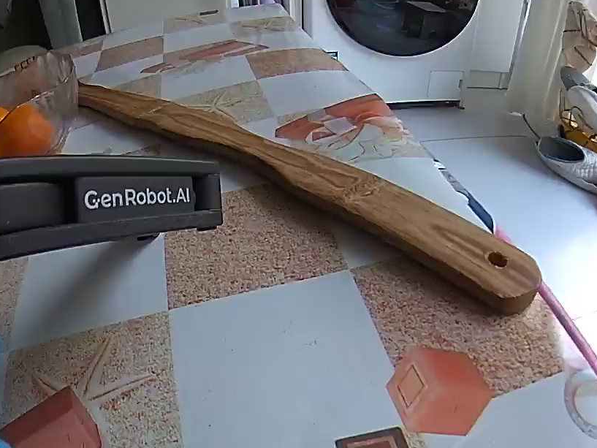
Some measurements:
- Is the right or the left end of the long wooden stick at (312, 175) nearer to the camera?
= right
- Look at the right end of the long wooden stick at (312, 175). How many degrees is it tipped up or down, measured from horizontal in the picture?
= down by 24°
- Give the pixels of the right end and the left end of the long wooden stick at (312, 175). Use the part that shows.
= (535, 294) and (78, 88)
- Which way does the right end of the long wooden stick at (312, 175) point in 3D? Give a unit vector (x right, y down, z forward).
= [0.74, 0.41, -0.53]
